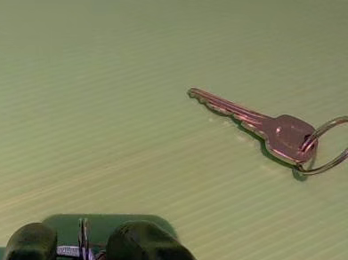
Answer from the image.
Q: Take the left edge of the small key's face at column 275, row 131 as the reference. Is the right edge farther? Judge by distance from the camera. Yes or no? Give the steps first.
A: Normal (right, down, forward): [0.29, -0.66, -0.69]
Result: yes
